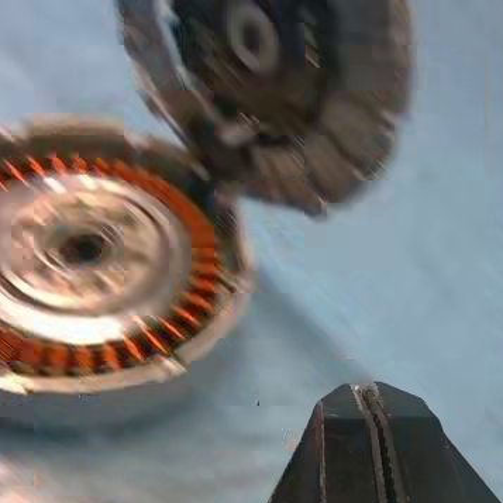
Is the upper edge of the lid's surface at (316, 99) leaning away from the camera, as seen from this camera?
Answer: no
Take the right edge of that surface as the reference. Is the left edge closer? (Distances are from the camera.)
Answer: no
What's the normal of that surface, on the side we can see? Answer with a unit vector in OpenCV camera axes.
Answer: [-0.73, 0.48, -0.48]
